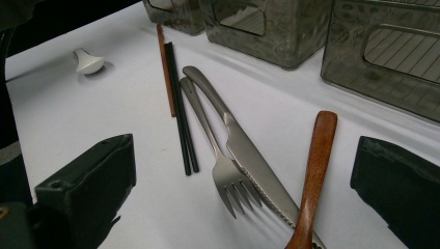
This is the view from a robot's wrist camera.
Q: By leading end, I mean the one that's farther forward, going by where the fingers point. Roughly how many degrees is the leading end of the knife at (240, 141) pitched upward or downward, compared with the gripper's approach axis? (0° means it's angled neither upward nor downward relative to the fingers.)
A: 25° upward
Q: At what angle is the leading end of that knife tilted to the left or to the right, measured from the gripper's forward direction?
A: 23° to the left
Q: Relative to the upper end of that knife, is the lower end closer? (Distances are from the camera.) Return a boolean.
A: True
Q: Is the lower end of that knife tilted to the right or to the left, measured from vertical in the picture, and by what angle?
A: 32° to the right
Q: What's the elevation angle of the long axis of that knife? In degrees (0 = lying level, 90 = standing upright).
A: 0°
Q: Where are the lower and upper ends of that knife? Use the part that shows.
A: (293, 228) and (191, 62)
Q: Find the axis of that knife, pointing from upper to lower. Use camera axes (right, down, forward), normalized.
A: [0.36, 0.63, -0.69]
